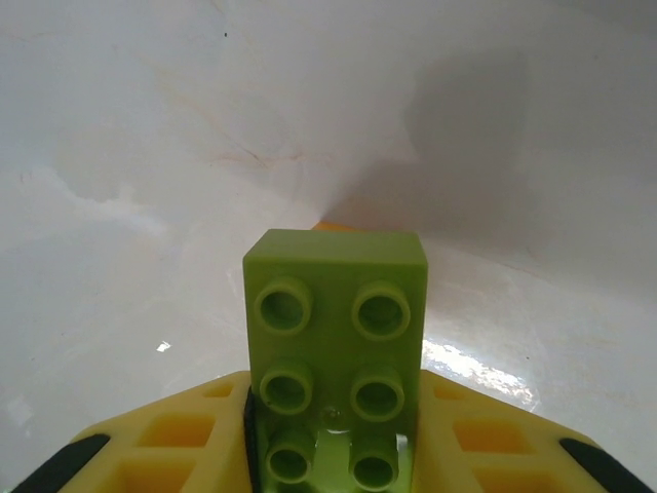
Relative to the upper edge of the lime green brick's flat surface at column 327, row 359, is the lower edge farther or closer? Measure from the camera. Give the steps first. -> Normal (right, down, forward): [-0.10, 0.23, -0.97]
Result: farther
